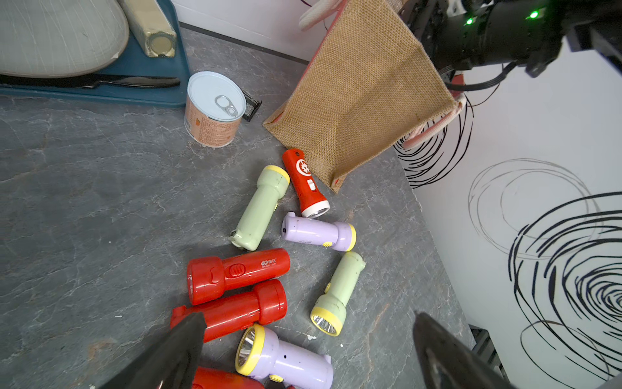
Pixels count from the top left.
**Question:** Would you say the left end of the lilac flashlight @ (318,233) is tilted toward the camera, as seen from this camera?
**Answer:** yes

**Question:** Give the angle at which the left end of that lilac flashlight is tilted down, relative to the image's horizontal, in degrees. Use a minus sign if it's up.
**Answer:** -11

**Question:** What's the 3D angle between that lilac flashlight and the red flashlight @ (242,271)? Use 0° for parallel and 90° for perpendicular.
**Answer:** 21 deg

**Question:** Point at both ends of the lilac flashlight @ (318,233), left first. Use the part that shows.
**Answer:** (281,226) and (355,240)

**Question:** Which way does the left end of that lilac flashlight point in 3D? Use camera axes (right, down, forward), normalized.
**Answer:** (-0.88, -0.22, -0.41)

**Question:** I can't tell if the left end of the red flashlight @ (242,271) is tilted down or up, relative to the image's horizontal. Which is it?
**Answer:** down

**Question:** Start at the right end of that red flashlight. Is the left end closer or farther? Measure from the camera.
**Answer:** closer

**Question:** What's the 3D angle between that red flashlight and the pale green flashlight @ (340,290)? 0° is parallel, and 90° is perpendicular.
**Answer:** 33 deg

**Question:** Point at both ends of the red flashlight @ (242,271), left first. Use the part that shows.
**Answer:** (187,286) and (289,258)

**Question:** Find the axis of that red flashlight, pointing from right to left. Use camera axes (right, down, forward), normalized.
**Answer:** (-0.77, 0.04, -0.63)

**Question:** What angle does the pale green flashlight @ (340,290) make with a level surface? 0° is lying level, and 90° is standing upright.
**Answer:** 6 deg

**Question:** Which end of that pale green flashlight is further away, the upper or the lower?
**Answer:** upper

